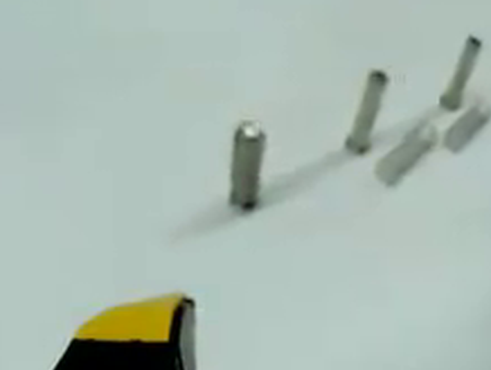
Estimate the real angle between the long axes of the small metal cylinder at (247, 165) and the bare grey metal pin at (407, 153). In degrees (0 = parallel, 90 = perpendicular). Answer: 80 degrees
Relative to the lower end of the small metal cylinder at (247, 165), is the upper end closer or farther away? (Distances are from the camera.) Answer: closer
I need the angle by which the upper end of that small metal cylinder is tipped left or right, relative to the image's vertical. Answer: right by 5 degrees
